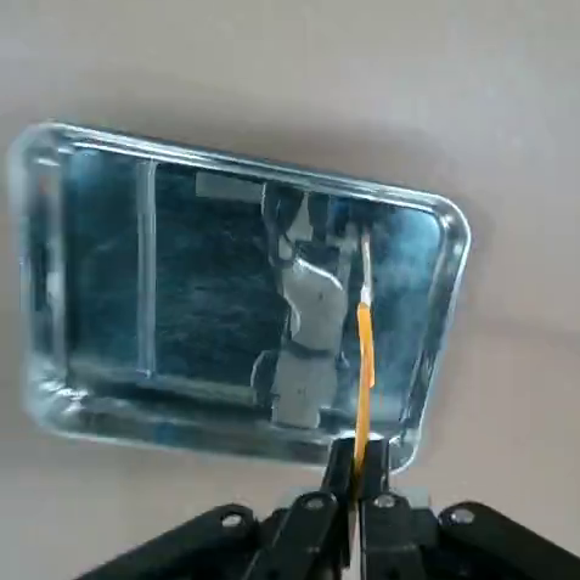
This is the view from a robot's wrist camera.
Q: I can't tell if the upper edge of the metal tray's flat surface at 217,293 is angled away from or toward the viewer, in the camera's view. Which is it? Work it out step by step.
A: Normal (right, down, forward): x=-0.15, y=0.33, z=-0.93
Result: toward the viewer
